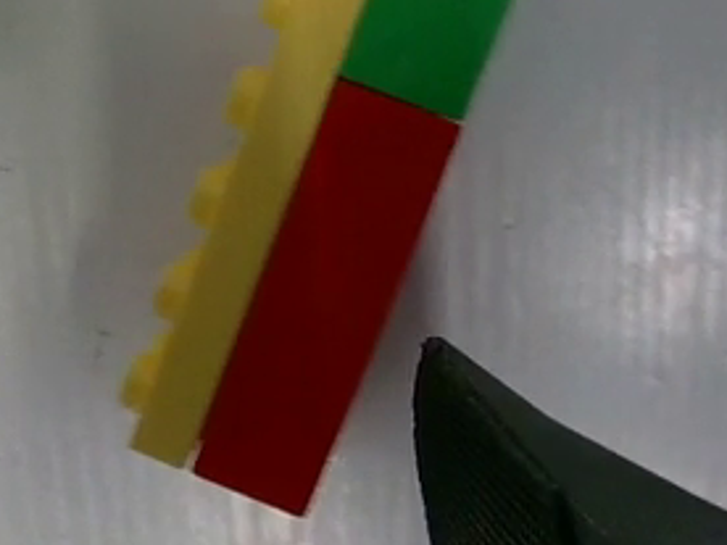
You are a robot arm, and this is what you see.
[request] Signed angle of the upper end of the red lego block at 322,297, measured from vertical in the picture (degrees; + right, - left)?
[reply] 21
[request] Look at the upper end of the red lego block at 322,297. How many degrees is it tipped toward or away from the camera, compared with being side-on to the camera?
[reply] 12 deg toward the camera
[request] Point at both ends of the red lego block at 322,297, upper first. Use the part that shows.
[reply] 398,100 and 246,495
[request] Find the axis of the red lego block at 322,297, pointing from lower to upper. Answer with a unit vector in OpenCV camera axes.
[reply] (0.36, -0.92, -0.17)
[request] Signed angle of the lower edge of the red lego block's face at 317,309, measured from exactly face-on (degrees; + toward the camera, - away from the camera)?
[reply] -13
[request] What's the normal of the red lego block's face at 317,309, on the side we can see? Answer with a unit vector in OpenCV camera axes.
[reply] (0.01, 0.19, -0.98)
